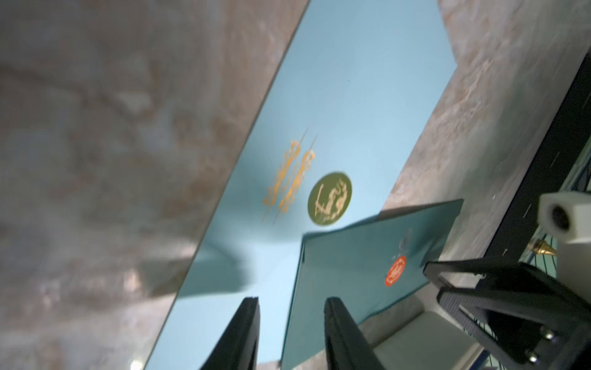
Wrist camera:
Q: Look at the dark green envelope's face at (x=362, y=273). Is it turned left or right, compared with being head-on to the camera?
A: Right
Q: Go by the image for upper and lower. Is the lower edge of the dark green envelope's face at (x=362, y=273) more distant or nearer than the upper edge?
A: More distant
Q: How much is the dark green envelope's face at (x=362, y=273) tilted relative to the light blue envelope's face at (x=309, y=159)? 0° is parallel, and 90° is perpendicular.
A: 0 degrees
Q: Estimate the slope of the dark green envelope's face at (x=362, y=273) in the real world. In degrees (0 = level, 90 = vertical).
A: 0 degrees
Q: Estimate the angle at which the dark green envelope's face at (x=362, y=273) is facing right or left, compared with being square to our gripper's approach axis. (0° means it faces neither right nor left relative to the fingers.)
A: 30 degrees right
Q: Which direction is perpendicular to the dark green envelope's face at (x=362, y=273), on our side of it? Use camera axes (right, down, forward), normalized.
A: x=0.52, y=0.35, z=-0.78
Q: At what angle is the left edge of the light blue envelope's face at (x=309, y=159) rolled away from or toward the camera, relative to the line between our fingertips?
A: 30 degrees toward the camera
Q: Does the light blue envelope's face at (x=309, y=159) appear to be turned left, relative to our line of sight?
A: No
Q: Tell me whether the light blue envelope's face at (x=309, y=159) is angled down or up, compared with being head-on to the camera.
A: Down
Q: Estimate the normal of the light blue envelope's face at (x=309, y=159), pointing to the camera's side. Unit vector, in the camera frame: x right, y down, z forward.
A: x=0.52, y=0.35, z=-0.78
